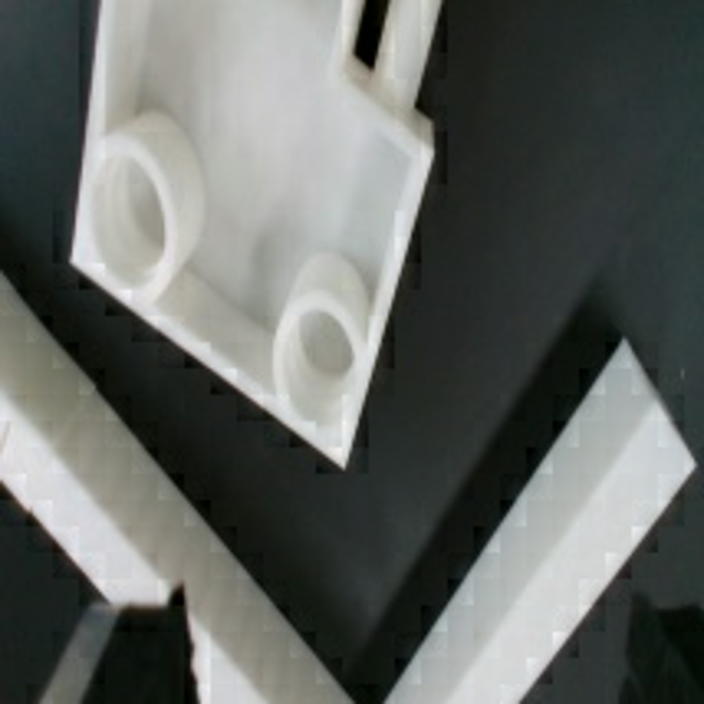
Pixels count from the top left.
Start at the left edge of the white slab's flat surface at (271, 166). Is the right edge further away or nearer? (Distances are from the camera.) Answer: nearer
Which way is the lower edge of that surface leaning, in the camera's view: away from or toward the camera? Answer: away
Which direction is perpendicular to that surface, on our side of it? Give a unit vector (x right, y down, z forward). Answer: (-0.12, 0.39, -0.91)
